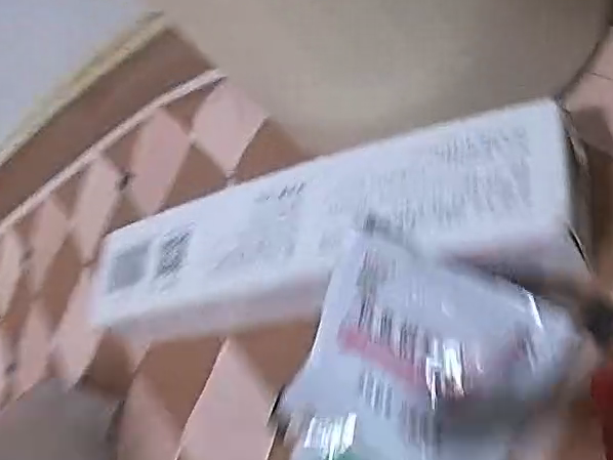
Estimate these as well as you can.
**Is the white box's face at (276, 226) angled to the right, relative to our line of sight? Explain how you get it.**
Normal (right, down, forward): [-0.60, -0.41, -0.68]
Result: No.

